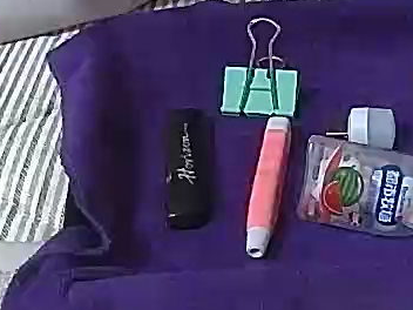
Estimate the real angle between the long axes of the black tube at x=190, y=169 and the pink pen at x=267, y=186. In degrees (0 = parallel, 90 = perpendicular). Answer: 12°
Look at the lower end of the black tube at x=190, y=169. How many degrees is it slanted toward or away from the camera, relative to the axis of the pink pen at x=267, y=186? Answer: Toward the camera by 5°
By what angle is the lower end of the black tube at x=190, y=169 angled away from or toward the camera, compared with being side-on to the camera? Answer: Toward the camera by 46°
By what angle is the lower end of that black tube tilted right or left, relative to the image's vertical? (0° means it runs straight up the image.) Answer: Left by 1°
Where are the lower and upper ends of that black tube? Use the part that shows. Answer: x=189, y=229 and x=191, y=109
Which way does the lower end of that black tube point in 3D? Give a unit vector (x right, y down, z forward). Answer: [0.01, 0.68, -0.73]
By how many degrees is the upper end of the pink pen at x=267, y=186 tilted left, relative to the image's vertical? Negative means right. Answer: -10
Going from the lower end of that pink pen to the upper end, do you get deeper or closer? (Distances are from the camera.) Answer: Deeper
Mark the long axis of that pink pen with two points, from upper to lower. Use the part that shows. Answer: x=281, y=116 and x=255, y=256
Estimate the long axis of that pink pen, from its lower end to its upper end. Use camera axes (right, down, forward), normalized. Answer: [0.19, -0.71, 0.67]
